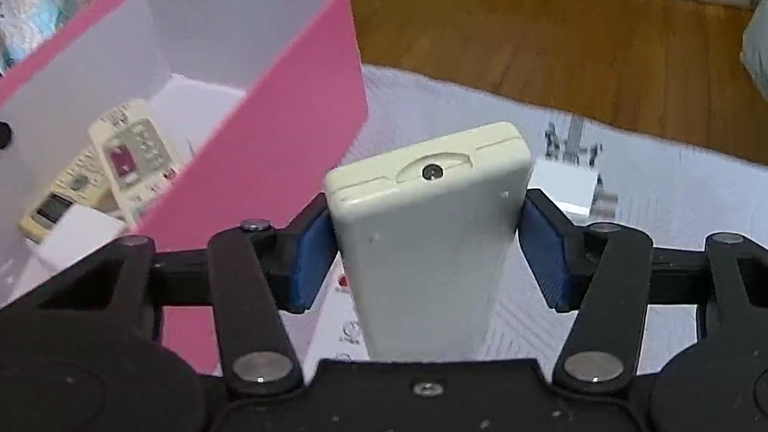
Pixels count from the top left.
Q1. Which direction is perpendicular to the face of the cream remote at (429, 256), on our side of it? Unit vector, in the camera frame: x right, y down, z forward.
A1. x=0.22, y=0.70, z=-0.68

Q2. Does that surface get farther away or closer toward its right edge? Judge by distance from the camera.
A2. farther away

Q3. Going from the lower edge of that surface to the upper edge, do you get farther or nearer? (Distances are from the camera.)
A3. nearer

